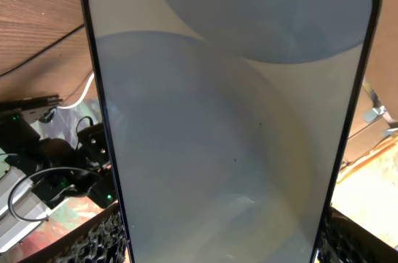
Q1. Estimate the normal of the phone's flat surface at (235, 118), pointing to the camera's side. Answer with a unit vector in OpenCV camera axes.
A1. [-0.15, 0.36, -0.92]

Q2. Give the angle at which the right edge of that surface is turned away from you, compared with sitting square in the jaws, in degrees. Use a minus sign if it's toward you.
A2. -2

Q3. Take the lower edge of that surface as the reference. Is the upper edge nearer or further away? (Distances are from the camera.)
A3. Nearer.

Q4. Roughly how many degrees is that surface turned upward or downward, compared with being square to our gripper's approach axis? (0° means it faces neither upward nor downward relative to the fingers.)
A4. 5° up.

